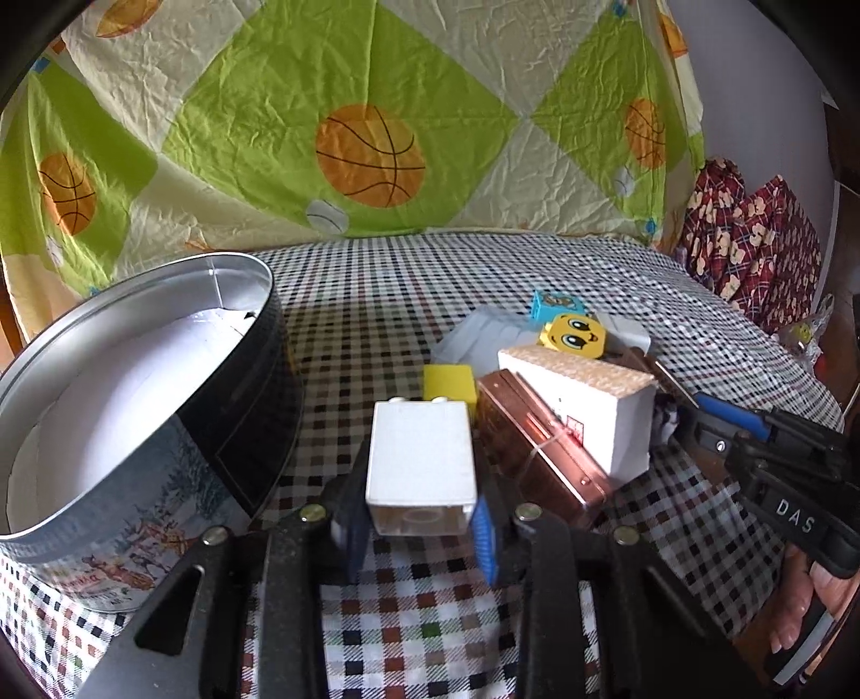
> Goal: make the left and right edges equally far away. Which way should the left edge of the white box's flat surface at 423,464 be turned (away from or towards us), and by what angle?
Turn it 1 degree away from us
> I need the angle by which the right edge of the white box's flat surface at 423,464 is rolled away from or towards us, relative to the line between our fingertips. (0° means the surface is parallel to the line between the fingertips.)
1 degree towards
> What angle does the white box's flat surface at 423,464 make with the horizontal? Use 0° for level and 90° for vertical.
7 degrees
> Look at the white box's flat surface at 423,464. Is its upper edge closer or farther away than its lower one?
Farther away
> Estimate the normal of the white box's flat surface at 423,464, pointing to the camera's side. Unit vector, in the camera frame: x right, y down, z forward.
x=0.02, y=-0.76, z=-0.66
